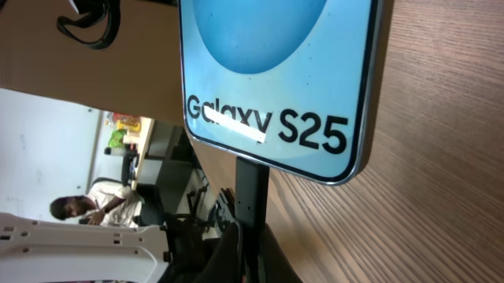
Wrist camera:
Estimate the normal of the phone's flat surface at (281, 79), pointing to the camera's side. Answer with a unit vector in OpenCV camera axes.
[-0.67, 0.19, -0.72]
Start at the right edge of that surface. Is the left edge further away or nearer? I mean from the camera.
Further away.
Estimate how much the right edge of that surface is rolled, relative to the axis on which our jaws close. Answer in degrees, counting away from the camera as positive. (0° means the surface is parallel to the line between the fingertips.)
-42
